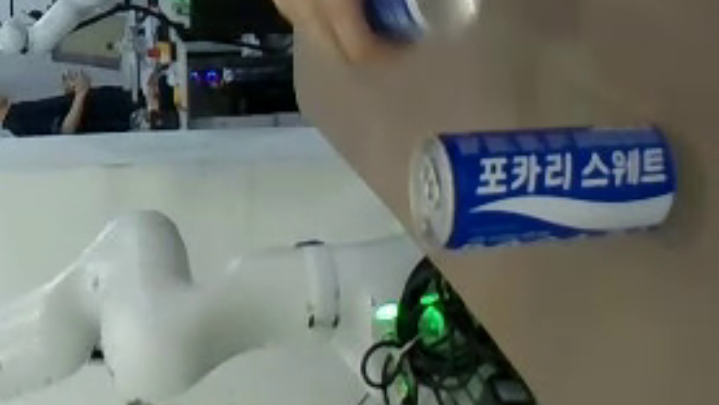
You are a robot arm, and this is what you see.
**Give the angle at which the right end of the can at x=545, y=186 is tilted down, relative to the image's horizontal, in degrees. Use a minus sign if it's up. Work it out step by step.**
Ends: right x=675, y=173; left x=413, y=199
Result: -6

